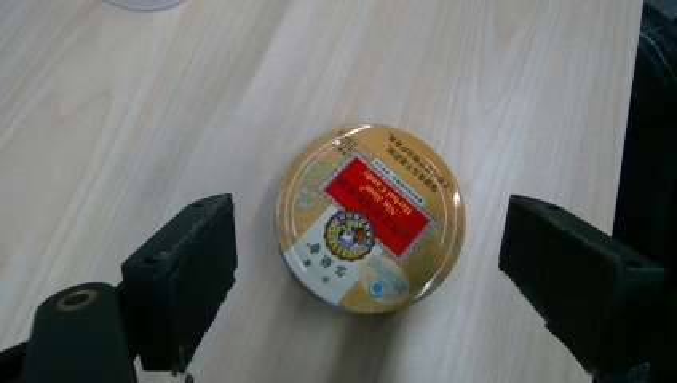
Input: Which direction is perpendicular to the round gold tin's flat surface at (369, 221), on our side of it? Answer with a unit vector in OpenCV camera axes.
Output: (0.07, -0.26, -0.96)
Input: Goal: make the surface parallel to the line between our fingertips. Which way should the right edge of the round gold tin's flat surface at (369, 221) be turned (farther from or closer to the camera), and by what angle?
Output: Turn it closer to the camera by 4 degrees.
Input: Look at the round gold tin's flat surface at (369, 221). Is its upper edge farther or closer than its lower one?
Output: Farther.
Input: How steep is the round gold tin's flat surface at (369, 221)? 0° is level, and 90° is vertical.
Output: 1 degree.
